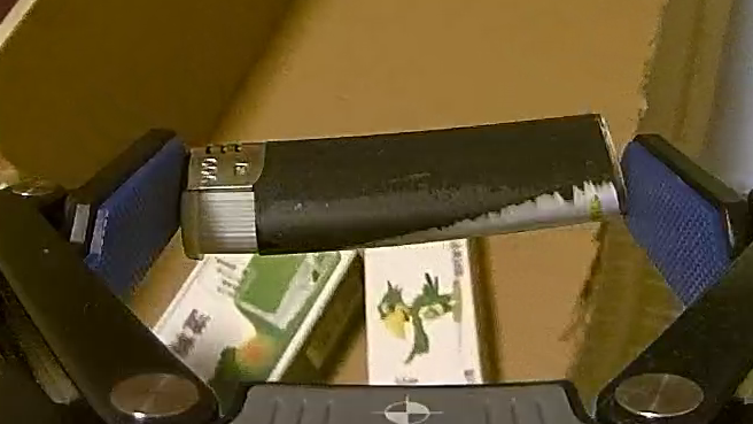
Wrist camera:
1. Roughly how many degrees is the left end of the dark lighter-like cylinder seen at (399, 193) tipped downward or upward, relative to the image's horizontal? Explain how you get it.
Ends: left (179, 209); right (618, 165)
Result: down by 6°
